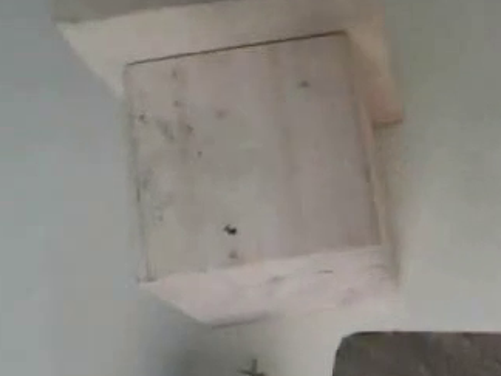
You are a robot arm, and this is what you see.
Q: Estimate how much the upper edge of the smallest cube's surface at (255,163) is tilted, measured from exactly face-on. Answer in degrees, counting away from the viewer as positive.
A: 23
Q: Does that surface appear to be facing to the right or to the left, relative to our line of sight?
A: To the left.
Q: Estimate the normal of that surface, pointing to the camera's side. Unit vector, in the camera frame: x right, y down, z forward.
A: (-0.24, -0.35, -0.91)
